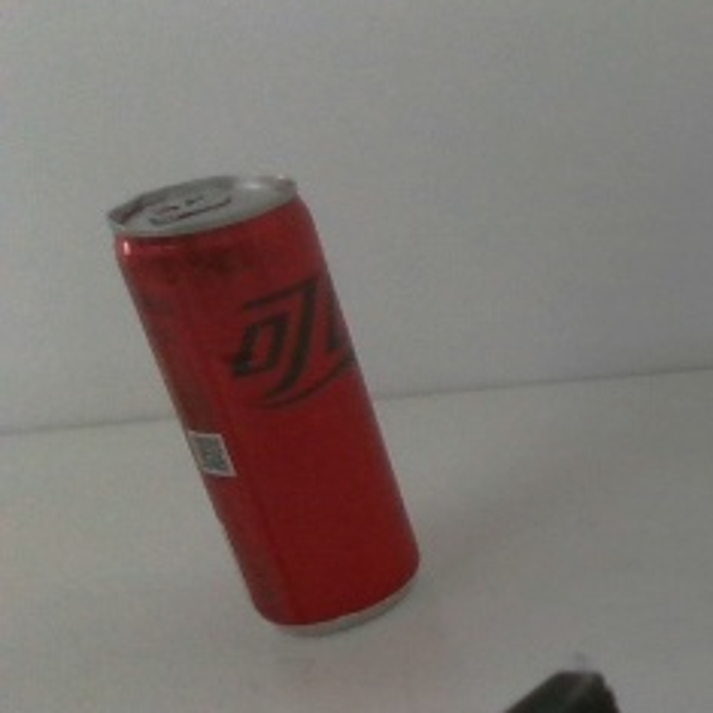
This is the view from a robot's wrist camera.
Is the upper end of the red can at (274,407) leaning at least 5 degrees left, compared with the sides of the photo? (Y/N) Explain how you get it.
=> Ends: upper (198,180); lower (346,624)
Result: Y
